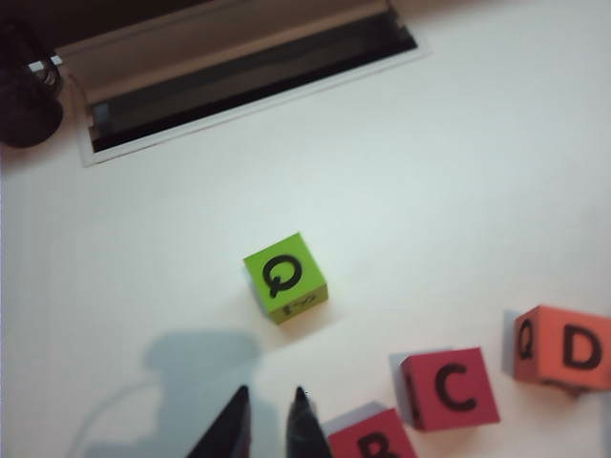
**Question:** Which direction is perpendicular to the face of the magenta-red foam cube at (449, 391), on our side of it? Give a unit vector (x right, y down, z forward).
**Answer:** [-0.11, -0.41, -0.91]

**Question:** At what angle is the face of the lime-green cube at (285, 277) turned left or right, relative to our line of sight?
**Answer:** left by 8 degrees

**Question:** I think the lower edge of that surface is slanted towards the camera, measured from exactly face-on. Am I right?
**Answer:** yes

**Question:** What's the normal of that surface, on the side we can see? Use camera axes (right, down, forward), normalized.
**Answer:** [-0.08, -0.39, -0.92]

